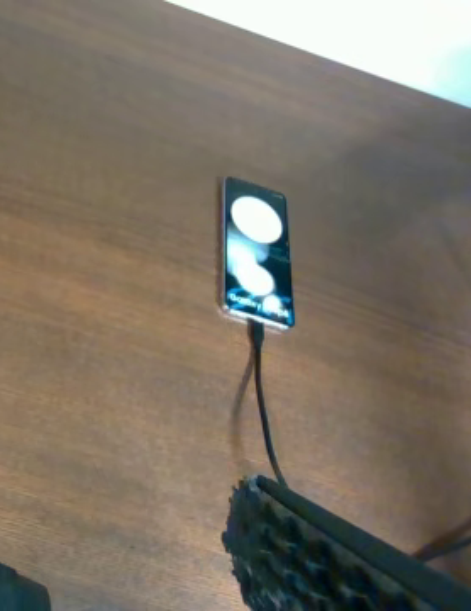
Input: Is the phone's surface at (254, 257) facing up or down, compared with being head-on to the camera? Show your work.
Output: Normal (right, down, forward): x=0.55, y=-0.45, z=-0.71
Result: Up
